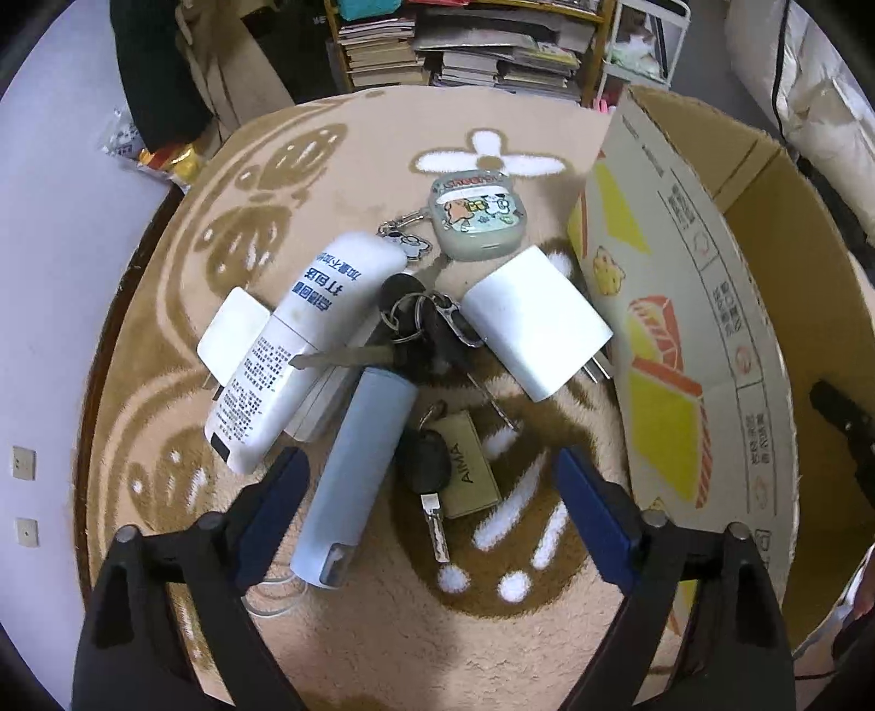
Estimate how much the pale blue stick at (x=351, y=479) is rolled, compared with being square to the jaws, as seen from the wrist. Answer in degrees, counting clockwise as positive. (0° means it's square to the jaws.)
24

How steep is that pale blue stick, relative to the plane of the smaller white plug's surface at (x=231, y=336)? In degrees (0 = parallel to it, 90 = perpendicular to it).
3°

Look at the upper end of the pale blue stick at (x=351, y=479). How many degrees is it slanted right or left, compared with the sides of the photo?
Right by 22°

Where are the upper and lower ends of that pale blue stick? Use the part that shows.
(x=395, y=373) and (x=310, y=584)

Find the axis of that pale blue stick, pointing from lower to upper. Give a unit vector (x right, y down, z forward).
(0.36, -0.89, 0.27)

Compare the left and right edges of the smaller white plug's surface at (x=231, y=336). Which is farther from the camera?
Left

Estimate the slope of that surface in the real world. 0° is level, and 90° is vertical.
7°

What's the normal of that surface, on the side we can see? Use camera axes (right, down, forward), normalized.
(-0.21, -0.31, -0.93)

